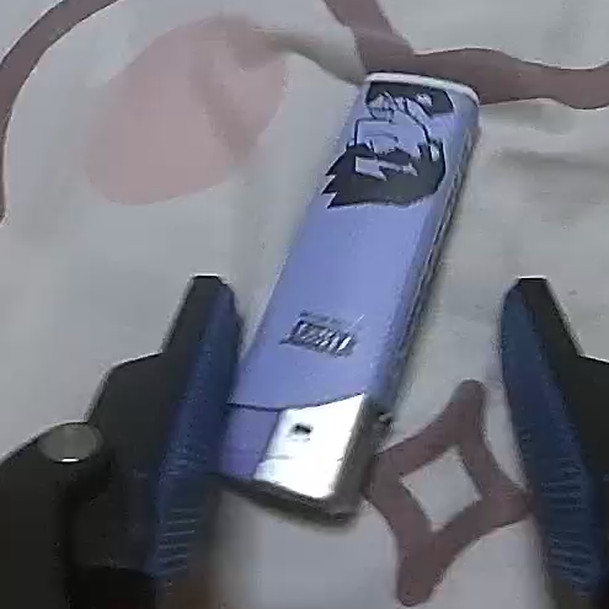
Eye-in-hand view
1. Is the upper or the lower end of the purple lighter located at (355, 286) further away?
the upper end
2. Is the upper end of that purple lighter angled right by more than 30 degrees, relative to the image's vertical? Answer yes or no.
no
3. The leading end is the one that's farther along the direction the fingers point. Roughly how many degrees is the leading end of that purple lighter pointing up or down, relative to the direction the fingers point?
up by 40 degrees
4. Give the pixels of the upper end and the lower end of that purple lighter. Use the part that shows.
(433, 75) and (274, 495)
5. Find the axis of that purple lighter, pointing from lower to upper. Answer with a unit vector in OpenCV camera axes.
(0.36, -0.88, 0.30)
